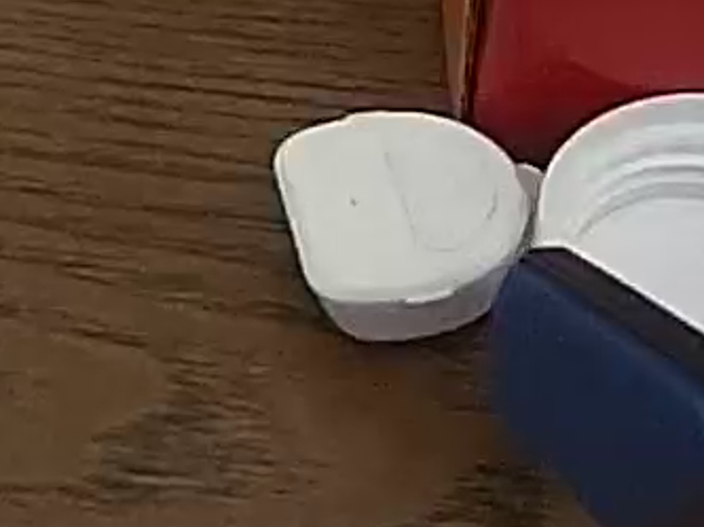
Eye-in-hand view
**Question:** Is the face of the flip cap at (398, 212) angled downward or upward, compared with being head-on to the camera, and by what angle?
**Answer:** 39° up.

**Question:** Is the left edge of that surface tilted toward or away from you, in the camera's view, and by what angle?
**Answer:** 2° toward.

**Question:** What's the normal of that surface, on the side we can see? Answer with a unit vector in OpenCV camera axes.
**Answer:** (0.01, -0.60, -0.80)

